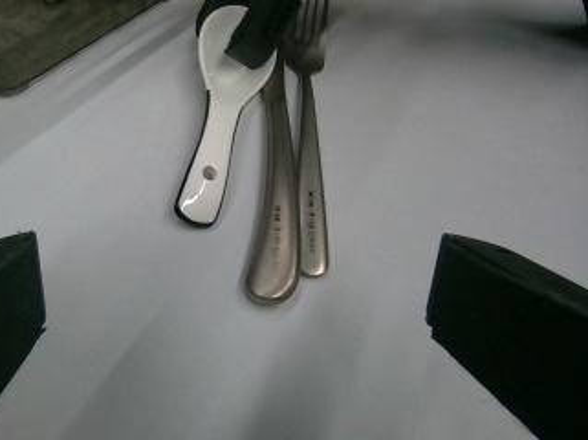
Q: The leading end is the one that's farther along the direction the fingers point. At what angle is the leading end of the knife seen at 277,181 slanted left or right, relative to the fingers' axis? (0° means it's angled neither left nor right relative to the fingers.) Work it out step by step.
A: Ends: upper 276,52; lower 277,304
Axis, lower to upper (right, down, forward): x=-0.03, y=-0.79, z=0.62
Fingers: x=-0.22, y=-0.30, z=0.93
Result: right by 8 degrees
